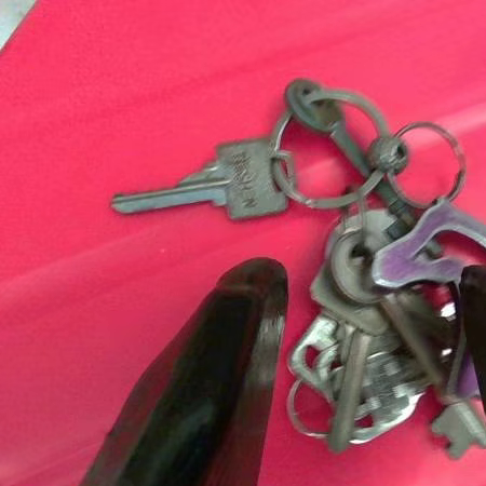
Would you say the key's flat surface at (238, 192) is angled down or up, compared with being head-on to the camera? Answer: up
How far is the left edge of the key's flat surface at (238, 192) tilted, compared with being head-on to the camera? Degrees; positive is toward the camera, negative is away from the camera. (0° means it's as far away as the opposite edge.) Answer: -10
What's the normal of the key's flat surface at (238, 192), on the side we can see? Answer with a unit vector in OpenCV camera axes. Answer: x=-0.16, y=-0.11, z=-0.98
